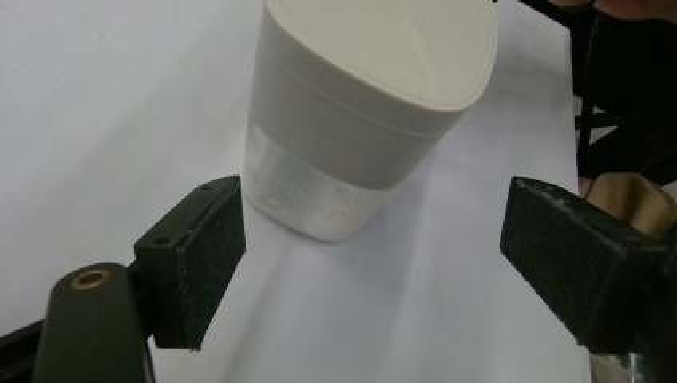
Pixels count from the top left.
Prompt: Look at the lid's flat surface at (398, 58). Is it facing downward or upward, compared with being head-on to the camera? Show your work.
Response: Normal (right, down, forward): (0.28, -0.42, -0.86)
Result: upward

